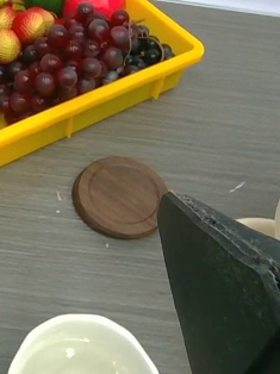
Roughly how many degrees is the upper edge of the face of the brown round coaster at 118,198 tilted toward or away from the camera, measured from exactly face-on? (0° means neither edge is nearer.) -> 33° away from the camera
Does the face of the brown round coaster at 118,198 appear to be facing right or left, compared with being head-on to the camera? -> right
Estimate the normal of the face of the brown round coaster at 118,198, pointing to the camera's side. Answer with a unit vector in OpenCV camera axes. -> x=0.24, y=-0.55, z=-0.80
